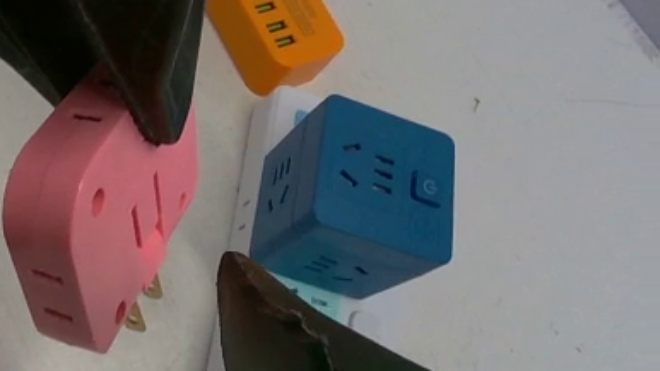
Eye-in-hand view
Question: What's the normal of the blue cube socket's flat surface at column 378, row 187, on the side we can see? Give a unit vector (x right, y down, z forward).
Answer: [0.48, -0.38, -0.79]

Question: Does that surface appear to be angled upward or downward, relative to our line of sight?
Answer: upward

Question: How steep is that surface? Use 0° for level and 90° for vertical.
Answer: 2°

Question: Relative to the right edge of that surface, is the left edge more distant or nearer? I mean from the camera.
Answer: nearer

